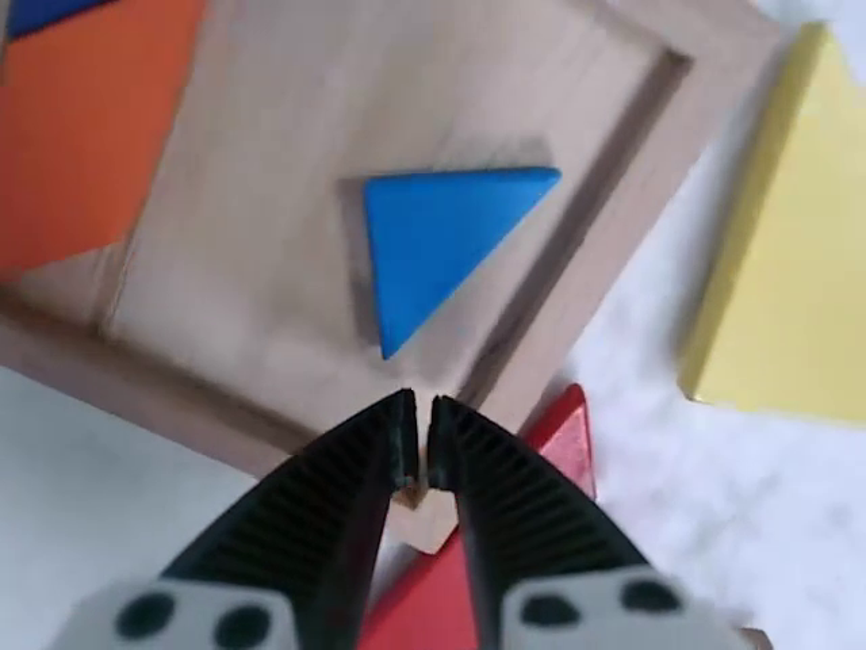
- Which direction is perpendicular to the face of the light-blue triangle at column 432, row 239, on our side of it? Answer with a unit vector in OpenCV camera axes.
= [-0.04, 0.40, -0.92]
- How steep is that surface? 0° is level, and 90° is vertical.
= 1°
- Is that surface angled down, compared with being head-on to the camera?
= Yep
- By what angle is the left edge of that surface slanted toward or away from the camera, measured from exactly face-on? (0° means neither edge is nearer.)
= Away from the camera by 2°
